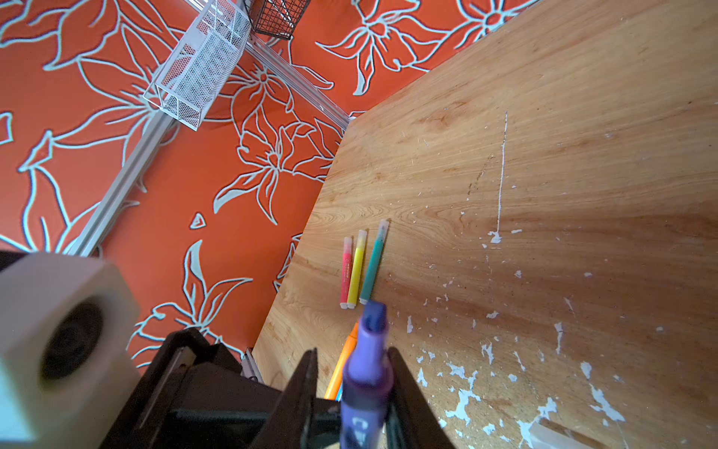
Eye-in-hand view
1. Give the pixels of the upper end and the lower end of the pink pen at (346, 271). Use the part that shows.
(348, 236) and (343, 308)
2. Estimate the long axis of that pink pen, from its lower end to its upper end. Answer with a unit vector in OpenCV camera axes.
x=0.03, y=-0.75, z=0.66
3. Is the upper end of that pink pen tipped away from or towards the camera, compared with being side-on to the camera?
away
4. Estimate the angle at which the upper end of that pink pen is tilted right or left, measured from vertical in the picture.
right by 4 degrees
